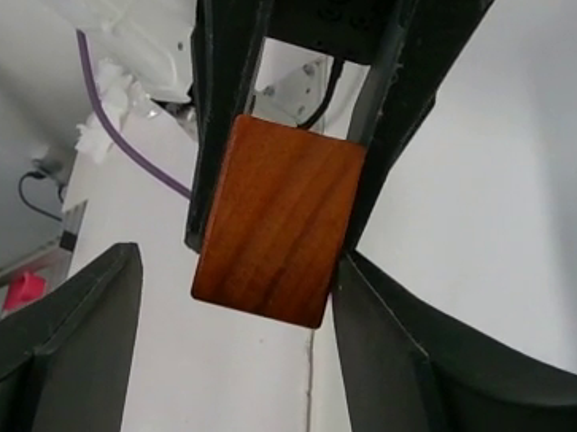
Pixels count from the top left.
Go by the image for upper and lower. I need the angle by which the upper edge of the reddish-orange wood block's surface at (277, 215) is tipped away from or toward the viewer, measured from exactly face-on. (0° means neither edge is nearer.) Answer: 0 degrees
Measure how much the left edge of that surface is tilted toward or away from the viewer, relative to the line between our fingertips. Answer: 0 degrees
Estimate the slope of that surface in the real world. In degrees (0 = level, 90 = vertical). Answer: 56 degrees
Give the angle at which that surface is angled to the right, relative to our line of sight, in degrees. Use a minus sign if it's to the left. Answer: 4
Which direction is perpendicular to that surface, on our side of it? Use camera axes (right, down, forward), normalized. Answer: [0.08, 0.00, -1.00]
